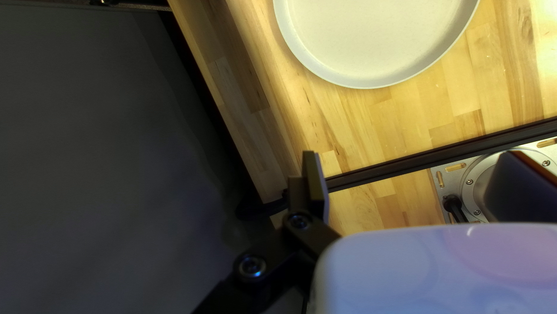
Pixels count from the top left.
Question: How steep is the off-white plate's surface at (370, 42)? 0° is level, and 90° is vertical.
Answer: 1 degree.

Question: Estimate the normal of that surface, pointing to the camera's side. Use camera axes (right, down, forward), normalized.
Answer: (-0.20, 0.39, -0.90)

